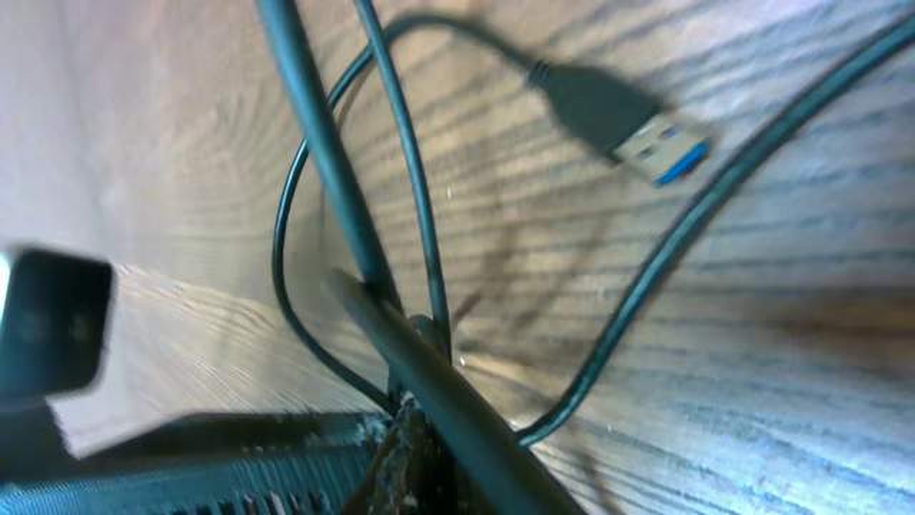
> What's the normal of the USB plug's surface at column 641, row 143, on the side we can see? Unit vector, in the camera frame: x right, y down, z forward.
x=-0.69, y=0.17, z=-0.70
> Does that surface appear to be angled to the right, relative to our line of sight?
Nope
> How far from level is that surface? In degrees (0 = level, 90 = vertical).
1°
